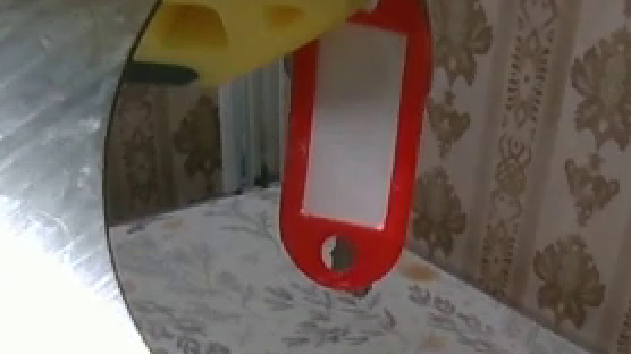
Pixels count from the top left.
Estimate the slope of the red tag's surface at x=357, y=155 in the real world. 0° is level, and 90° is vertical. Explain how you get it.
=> Normal (right, down, forward): x=-0.19, y=0.11, z=-0.98
Up: x=0.04, y=-0.93, z=-0.36
Result: 76°
